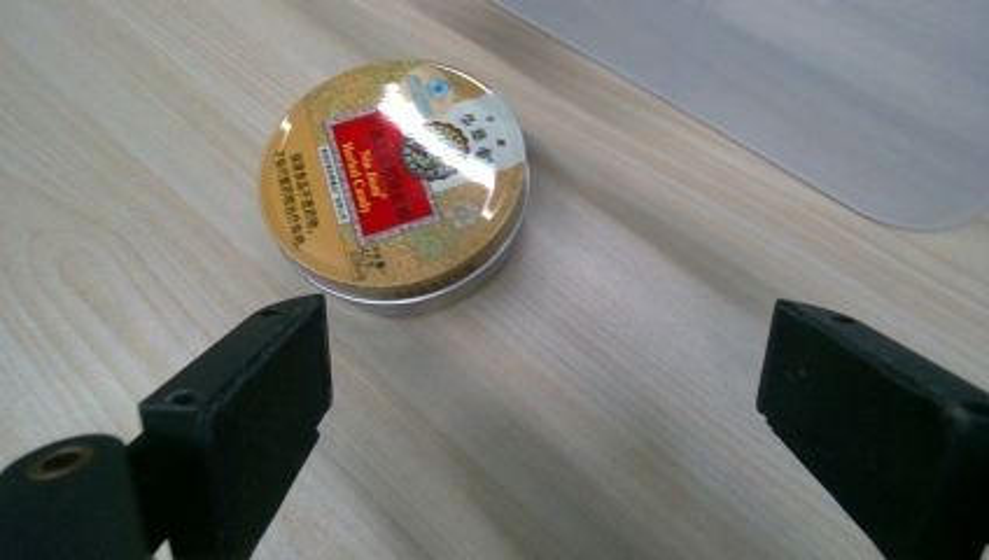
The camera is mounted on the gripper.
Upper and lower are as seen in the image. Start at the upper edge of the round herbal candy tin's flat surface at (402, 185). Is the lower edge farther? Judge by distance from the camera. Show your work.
Normal (right, down, forward): [-0.03, -0.36, -0.93]
Result: No
